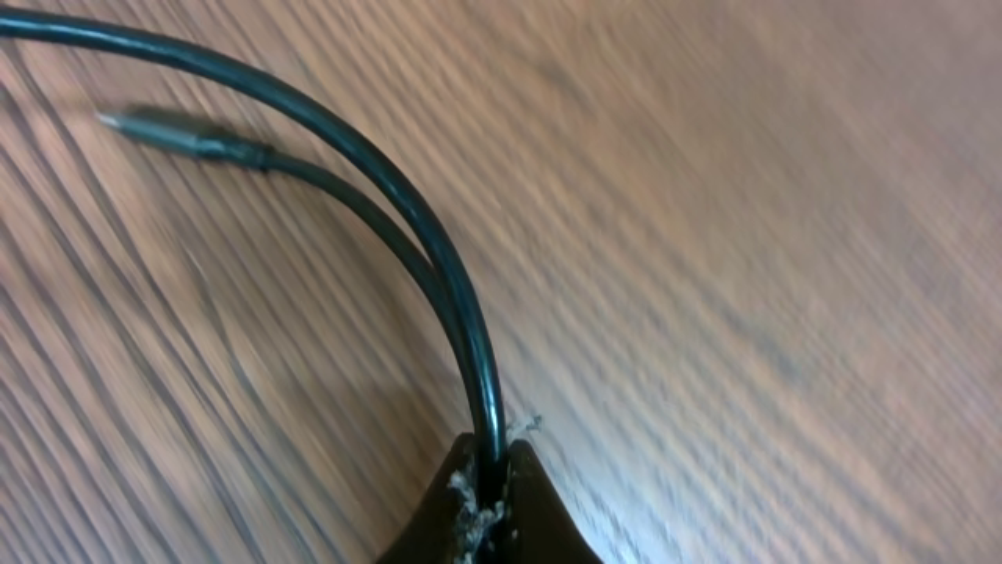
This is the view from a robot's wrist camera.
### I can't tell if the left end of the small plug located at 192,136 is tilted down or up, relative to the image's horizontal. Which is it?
up

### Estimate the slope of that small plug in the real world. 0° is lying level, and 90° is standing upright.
7°

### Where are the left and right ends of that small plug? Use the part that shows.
99,112 and 272,157

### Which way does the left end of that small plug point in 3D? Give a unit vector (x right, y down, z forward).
[-0.97, -0.25, 0.00]

